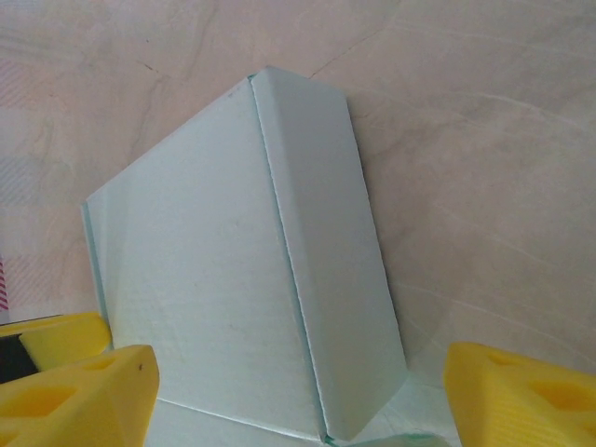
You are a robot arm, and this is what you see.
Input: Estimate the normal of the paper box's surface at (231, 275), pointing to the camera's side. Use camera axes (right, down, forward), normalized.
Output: x=-0.66, y=0.10, z=-0.75
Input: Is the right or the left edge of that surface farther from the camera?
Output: the left edge
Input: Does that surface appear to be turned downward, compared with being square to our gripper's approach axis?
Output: no
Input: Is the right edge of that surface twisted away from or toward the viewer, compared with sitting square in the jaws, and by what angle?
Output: 41 degrees toward the viewer
